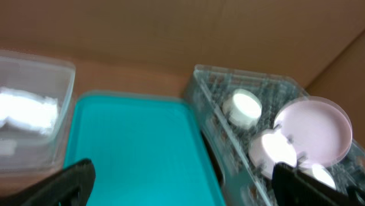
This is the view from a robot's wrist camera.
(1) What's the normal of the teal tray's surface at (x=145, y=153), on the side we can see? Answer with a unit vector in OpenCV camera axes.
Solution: x=0.34, y=-0.69, z=-0.63
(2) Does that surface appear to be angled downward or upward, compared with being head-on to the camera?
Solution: up
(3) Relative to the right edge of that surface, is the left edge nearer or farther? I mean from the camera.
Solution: nearer
